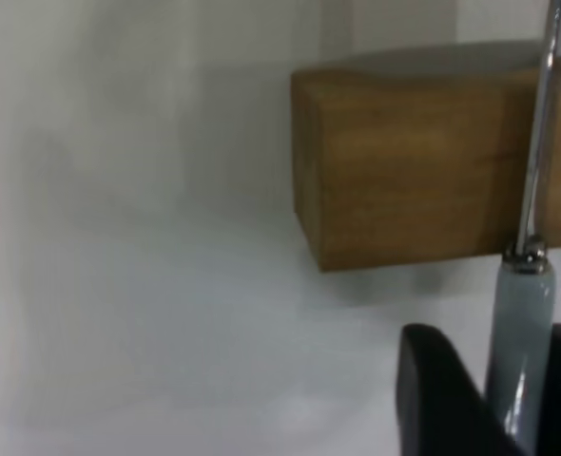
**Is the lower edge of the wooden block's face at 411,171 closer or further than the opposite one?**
further

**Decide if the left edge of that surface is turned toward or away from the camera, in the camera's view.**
toward the camera

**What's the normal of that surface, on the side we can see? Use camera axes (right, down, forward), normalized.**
[0.15, 0.26, -0.95]

